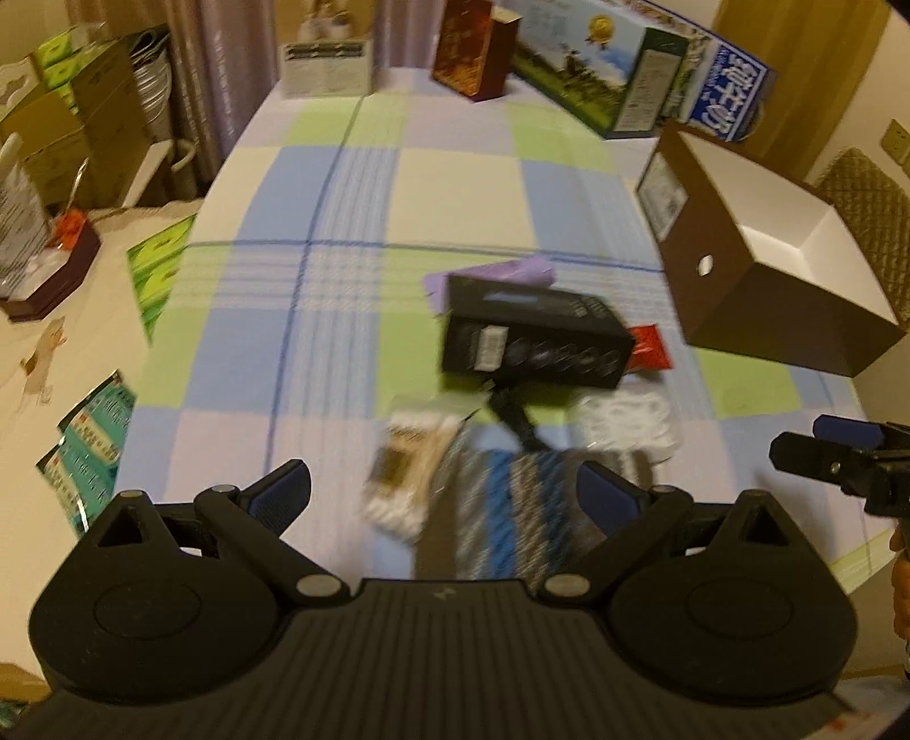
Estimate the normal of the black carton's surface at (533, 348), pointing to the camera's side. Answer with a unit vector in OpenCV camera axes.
[0.04, 0.47, -0.88]
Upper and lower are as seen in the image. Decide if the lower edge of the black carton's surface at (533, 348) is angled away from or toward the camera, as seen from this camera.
Away.
